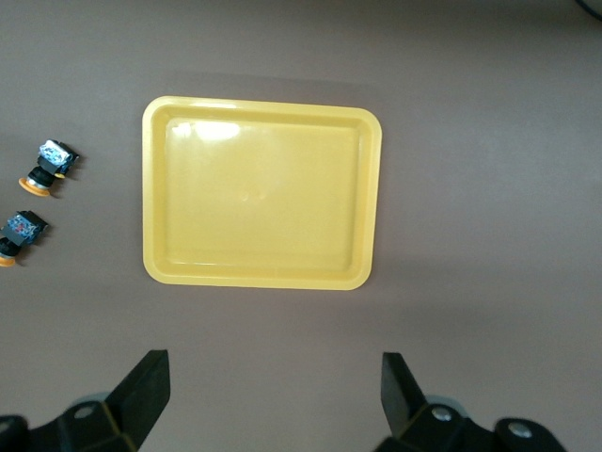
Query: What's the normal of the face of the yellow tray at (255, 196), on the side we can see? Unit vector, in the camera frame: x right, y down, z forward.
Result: x=0.05, y=0.14, z=-0.99
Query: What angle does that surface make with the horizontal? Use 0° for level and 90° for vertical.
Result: 1°.
